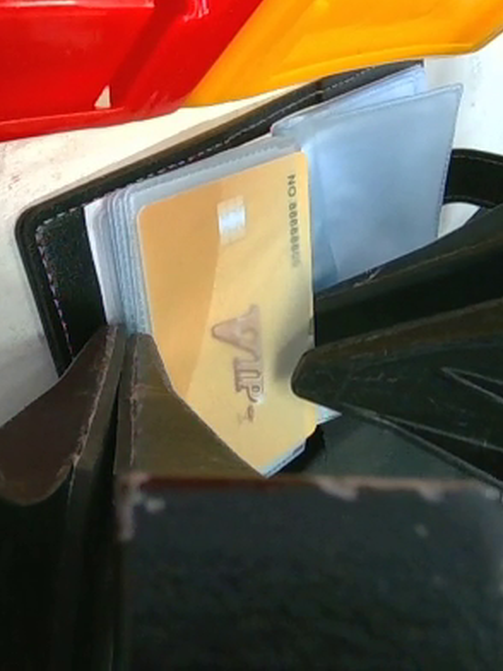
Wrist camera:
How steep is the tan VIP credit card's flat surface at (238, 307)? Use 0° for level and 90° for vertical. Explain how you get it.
Normal (right, down, forward): x=0.72, y=0.28, z=-0.64
Up: x=0.77, y=0.28, z=-0.57
Result: 5 degrees.

